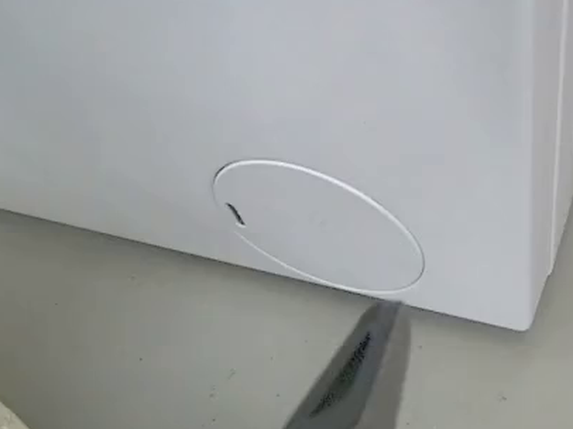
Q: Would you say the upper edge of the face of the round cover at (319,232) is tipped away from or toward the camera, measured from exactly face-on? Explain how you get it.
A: Normal (right, down, forward): (-0.42, 0.78, -0.46)
Result: toward
